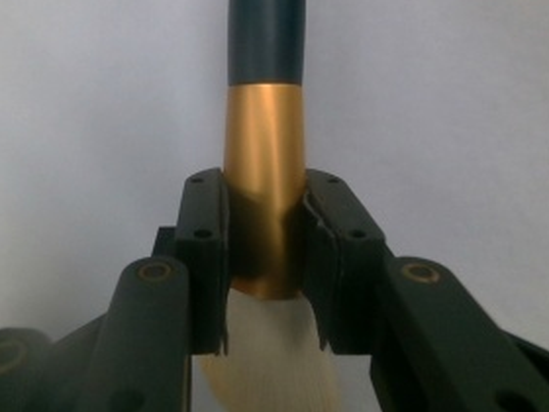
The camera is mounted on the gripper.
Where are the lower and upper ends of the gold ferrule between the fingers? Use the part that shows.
[267, 299] and [263, 84]
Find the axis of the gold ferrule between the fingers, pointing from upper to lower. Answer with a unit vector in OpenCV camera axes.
x=0.01, y=0.98, z=0.18
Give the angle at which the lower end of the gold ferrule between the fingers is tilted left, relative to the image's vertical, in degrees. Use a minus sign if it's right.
-1
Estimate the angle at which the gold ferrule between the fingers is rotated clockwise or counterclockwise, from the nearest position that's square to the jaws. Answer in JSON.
{"direction": "counterclockwise", "degrees": 2}
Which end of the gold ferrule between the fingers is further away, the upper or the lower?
the lower end
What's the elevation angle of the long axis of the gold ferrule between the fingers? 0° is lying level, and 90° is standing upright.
5°
